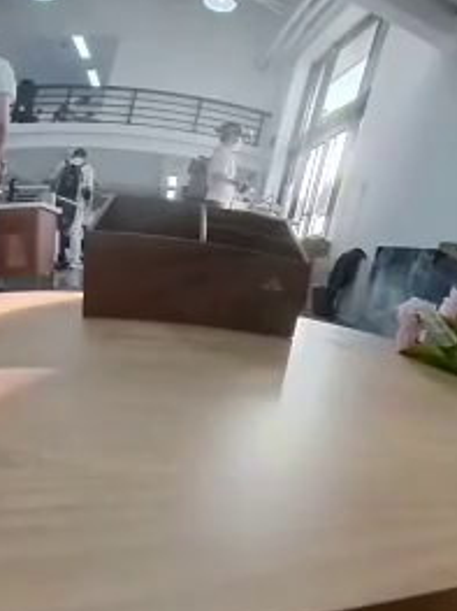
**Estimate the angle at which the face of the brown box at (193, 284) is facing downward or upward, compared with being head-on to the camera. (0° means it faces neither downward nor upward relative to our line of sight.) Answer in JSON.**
{"direction": "down", "degrees": 4}

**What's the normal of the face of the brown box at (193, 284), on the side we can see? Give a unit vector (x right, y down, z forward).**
x=0.13, y=0.12, z=-0.98

